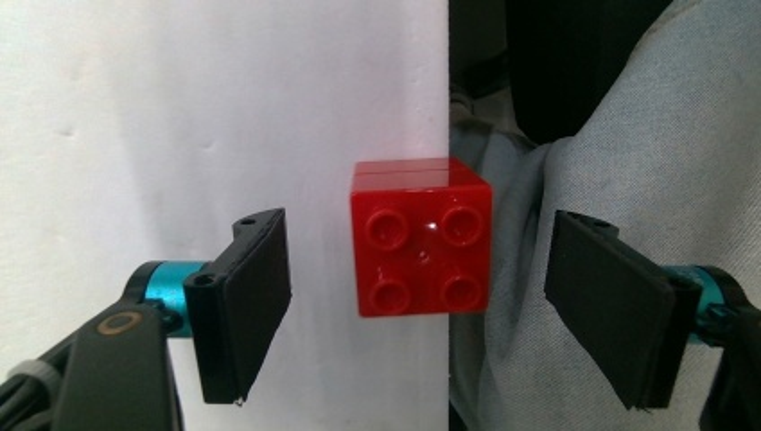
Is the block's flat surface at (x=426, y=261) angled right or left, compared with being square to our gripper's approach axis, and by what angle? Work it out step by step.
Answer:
Normal (right, down, forward): x=0.01, y=0.26, z=-0.97
Fingers: x=0.00, y=-0.30, z=0.95
Result: 0 deg
